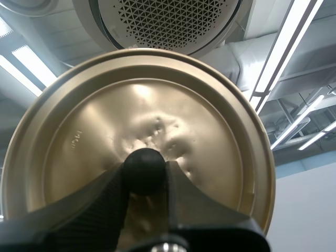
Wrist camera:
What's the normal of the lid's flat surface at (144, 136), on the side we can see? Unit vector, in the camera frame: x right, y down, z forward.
(0.06, -0.18, -0.98)
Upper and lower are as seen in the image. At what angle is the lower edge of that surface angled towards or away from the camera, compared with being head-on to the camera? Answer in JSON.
{"direction": "towards", "degrees": 7}
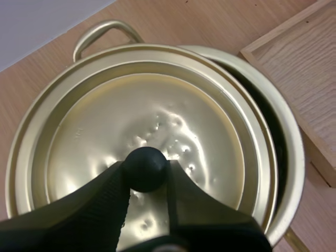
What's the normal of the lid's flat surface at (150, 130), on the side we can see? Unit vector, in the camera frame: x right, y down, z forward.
(-0.03, -0.12, -0.99)
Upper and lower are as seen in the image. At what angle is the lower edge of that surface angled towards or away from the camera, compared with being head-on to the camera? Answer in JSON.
{"direction": "towards", "degrees": 6}
